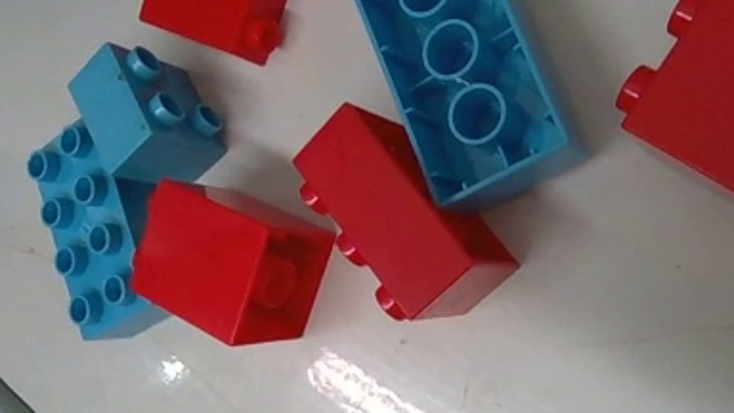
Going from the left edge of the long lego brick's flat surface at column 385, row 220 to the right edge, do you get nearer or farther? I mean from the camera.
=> Nearer
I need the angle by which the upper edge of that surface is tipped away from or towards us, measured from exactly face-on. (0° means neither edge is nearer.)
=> Away from us by 5°
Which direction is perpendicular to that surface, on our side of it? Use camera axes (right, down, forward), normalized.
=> (-0.48, -0.09, -0.87)
